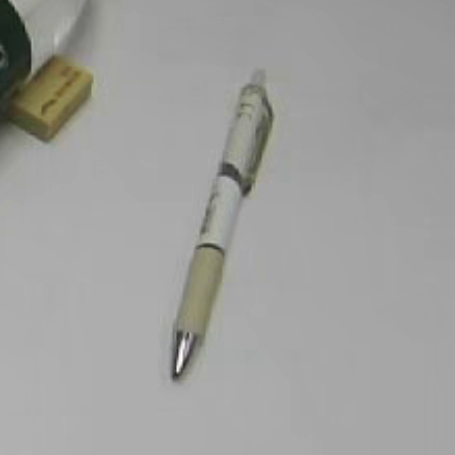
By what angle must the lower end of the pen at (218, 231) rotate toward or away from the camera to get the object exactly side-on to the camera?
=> Turn it away from the camera by 40°
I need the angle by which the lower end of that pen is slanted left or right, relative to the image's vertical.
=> Left by 17°
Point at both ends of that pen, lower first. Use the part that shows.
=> (173, 379) and (268, 72)
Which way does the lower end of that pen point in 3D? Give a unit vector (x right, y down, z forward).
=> x=-0.21, y=0.75, z=-0.63
